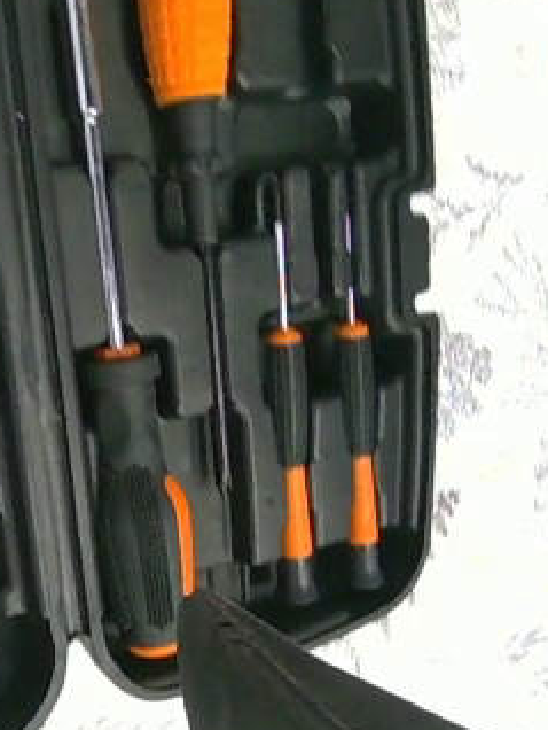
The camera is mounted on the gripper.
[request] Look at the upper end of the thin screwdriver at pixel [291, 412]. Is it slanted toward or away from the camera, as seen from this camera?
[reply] Toward the camera
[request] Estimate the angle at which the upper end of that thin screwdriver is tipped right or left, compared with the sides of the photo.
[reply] 4° left
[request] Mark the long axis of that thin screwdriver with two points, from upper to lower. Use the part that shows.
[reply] [277, 215] and [303, 604]
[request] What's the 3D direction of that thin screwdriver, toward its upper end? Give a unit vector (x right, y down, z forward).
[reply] x=-0.08, y=-0.98, z=-0.16
